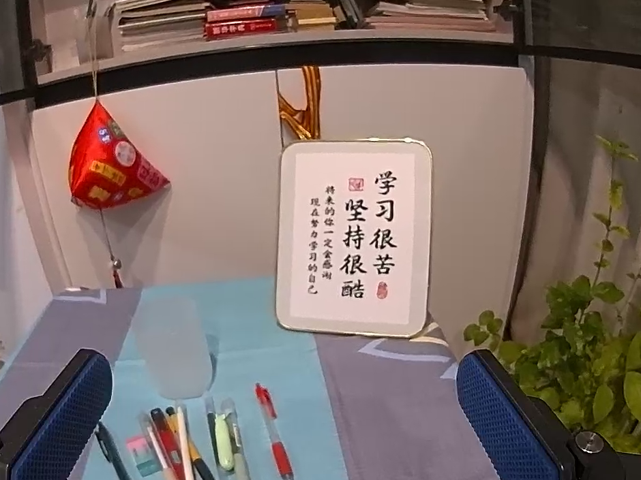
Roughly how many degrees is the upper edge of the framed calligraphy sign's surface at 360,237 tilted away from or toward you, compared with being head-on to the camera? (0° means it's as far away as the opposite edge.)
0°.
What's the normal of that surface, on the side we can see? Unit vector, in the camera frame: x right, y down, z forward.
[-0.19, 0.00, -0.98]
